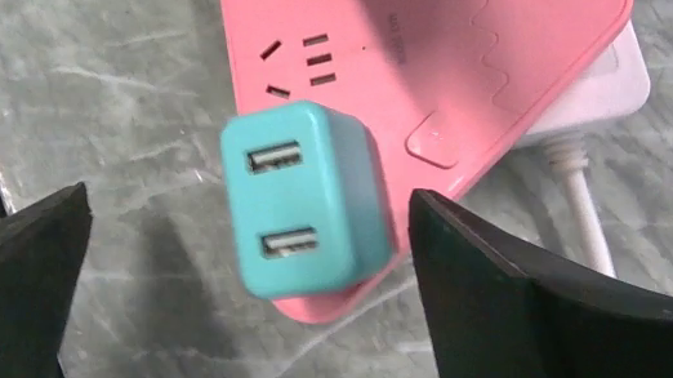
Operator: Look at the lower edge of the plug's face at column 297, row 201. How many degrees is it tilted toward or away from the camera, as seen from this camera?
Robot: away by 4 degrees
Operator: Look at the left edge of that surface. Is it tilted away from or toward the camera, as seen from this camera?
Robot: away
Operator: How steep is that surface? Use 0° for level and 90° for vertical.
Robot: 23 degrees
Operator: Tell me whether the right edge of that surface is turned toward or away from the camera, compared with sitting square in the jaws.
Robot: toward
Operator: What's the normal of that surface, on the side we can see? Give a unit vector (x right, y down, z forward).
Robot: (-0.14, 0.05, -0.99)
